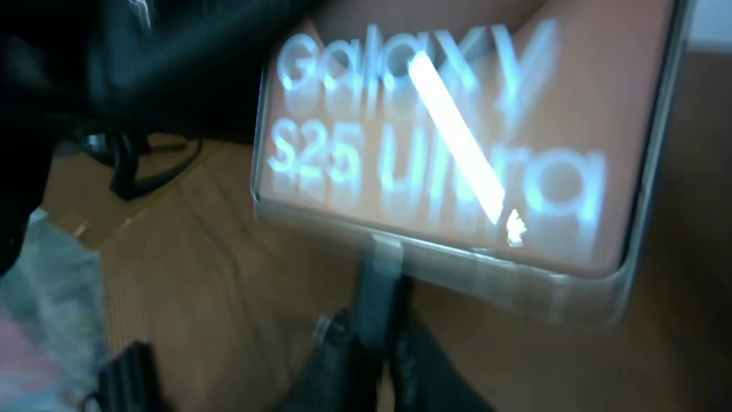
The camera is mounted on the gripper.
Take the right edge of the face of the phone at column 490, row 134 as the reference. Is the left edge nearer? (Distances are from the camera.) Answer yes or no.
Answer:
no
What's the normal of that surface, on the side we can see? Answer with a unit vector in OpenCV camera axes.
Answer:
[-0.44, 0.01, -0.90]
